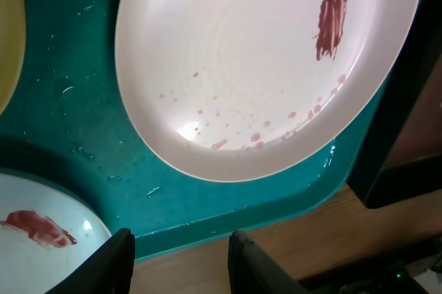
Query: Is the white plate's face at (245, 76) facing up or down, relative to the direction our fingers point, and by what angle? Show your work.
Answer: Normal (right, down, forward): (0.39, 0.54, -0.75)
Fingers: (-0.13, -0.44, 0.89)
Result: Down by 8°
